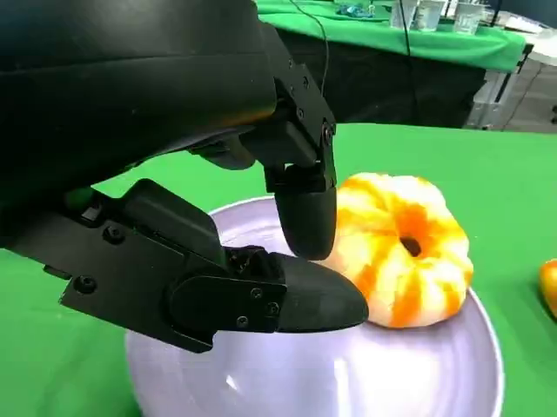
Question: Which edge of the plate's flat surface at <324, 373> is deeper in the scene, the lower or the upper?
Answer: The upper edge.

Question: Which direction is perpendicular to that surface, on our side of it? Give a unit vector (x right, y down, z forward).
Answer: (0.06, -0.82, -0.57)

